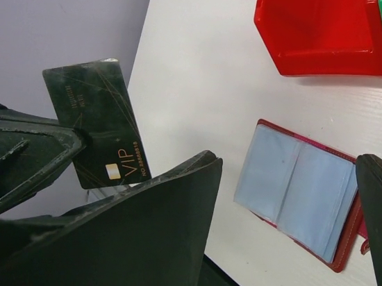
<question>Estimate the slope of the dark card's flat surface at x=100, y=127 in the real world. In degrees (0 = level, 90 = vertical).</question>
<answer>40 degrees</answer>
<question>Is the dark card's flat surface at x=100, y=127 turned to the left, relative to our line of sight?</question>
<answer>yes</answer>
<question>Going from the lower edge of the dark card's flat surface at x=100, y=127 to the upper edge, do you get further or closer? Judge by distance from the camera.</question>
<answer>closer</answer>
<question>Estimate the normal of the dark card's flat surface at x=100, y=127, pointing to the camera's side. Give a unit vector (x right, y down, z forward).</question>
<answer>(-0.34, 0.27, -0.90)</answer>
